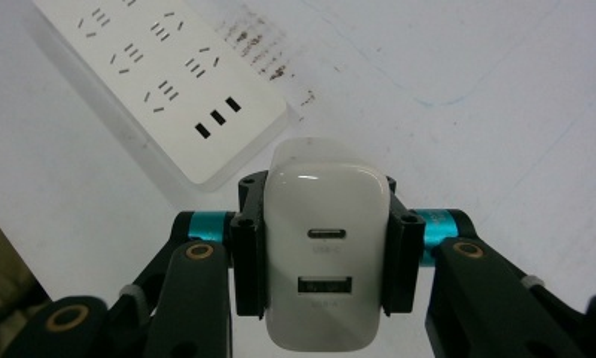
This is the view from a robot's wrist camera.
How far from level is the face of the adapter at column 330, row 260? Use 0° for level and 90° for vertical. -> 26 deg.
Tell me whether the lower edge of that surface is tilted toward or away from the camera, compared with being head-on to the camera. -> Away from the camera.
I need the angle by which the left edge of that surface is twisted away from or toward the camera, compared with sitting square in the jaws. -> Away from the camera by 1 deg.
